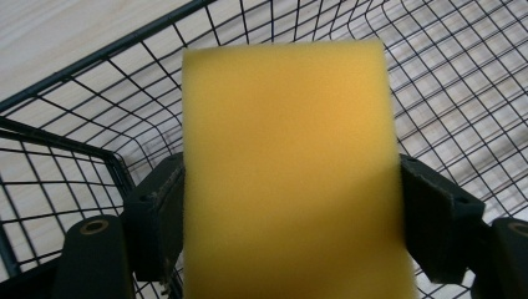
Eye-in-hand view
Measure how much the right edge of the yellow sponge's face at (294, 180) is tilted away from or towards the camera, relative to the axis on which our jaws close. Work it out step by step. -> Normal (right, down, forward): [0.00, -0.12, -0.99]
Line between the fingertips: [1.00, 0.00, 0.00]
Result: 0°
